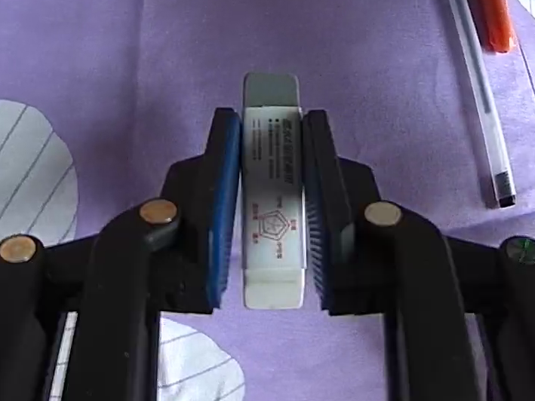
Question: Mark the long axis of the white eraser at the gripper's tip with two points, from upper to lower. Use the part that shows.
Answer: x=270, y=72 and x=274, y=309

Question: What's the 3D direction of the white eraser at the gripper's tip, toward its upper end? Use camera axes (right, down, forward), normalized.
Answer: (-0.01, -0.99, 0.11)

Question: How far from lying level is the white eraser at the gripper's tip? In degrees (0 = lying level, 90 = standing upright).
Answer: 3 deg

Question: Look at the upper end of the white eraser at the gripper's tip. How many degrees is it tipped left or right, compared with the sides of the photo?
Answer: 1 deg left

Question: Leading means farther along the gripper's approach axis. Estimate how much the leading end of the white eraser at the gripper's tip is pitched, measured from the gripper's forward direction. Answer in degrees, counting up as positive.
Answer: 45

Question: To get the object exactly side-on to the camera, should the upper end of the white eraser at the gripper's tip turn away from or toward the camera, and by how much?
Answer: Turn it 8 deg toward the camera

